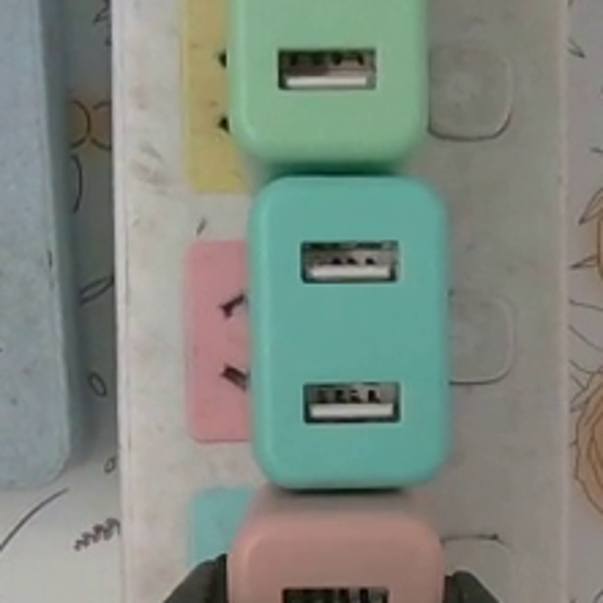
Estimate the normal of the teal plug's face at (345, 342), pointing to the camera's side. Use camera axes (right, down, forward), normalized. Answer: (0.03, -0.08, -1.00)
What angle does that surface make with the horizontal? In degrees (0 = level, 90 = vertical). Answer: 1°
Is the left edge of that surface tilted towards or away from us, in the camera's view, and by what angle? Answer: Towards by 4°
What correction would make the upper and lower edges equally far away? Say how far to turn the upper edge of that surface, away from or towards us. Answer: Turn it towards us by 2°
